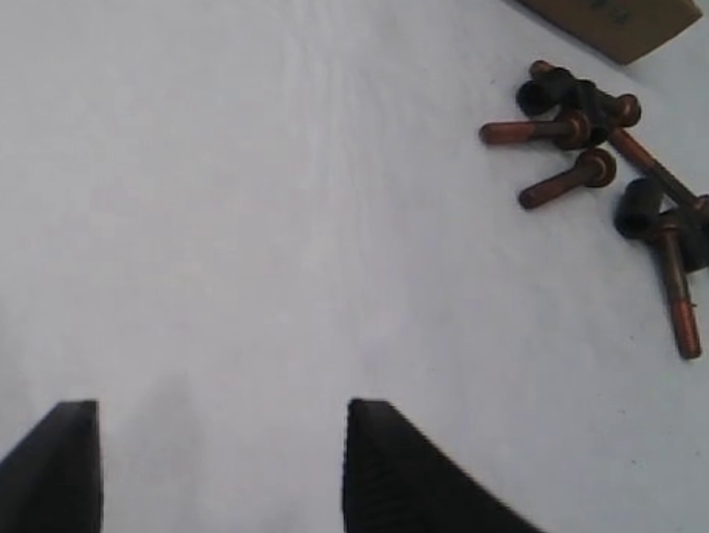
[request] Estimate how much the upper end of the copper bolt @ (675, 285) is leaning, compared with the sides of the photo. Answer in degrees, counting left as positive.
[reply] 11
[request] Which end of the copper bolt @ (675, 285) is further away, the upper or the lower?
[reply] upper
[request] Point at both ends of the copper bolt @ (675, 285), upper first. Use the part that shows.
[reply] (661, 213) and (689, 358)
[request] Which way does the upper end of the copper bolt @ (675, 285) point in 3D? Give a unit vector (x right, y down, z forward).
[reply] [0.01, -0.90, 0.44]
